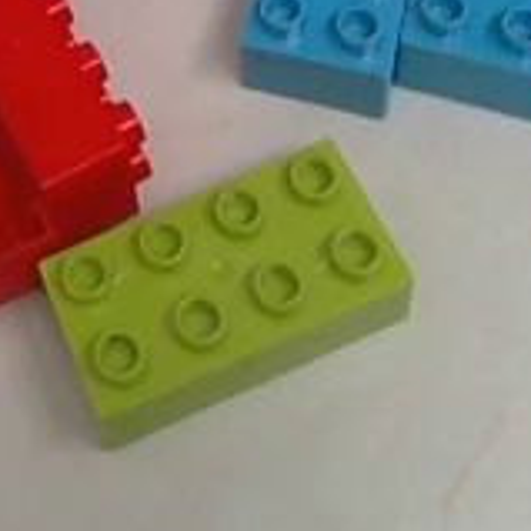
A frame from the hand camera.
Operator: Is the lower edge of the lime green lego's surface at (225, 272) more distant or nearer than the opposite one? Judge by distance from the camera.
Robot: Nearer
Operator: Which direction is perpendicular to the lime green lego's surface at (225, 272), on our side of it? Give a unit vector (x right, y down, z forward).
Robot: x=0.01, y=-0.37, z=-0.93
